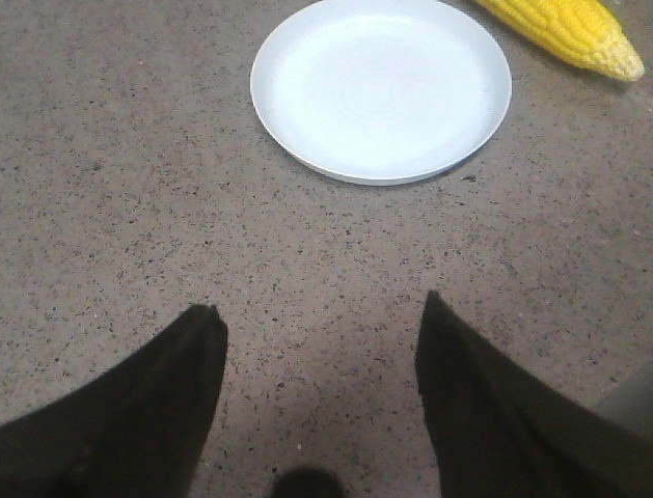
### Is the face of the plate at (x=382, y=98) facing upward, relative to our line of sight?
yes

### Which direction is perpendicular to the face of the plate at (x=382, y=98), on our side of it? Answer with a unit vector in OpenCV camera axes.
[-0.02, -0.46, -0.89]

